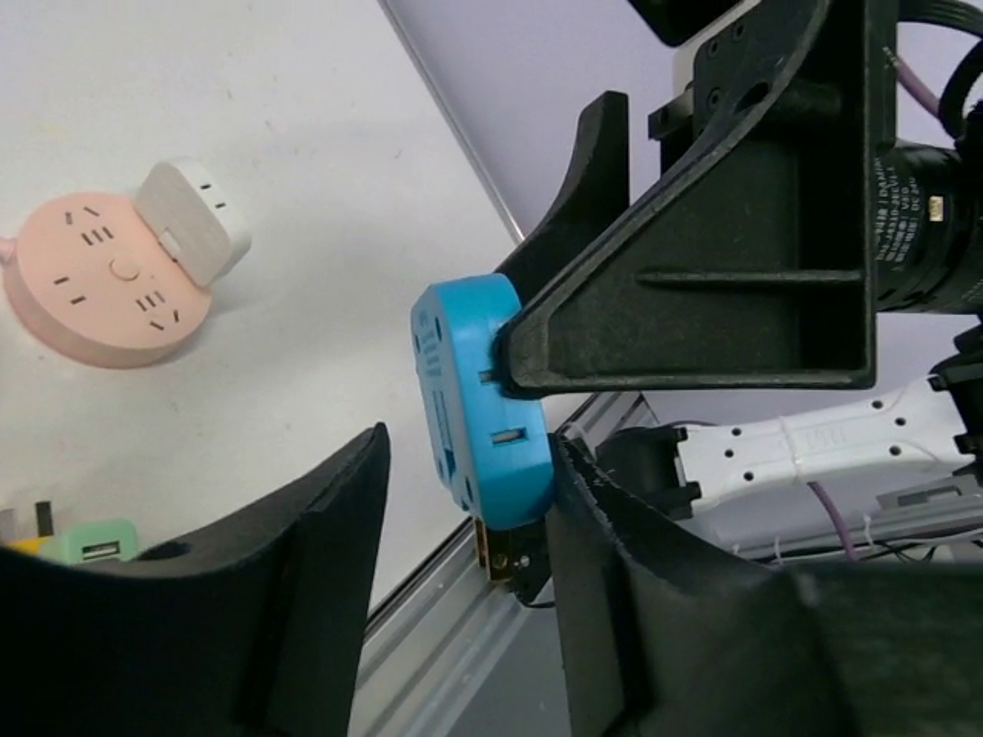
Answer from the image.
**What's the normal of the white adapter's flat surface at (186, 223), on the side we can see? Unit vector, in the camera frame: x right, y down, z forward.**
(-0.42, 0.47, -0.77)

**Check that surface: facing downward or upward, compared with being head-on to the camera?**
Down.

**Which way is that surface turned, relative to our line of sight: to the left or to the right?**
Left.

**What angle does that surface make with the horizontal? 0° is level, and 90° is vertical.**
90 degrees.

